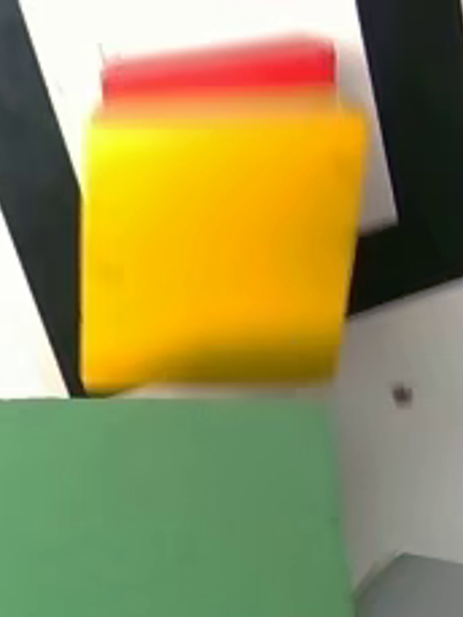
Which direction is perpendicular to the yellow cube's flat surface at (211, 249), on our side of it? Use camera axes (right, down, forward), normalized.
[0.03, 0.26, -0.96]
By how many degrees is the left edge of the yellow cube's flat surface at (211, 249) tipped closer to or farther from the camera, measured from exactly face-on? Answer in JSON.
{"direction": "closer", "degrees": 1}
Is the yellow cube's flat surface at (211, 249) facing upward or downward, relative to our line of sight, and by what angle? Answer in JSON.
{"direction": "down", "degrees": 12}
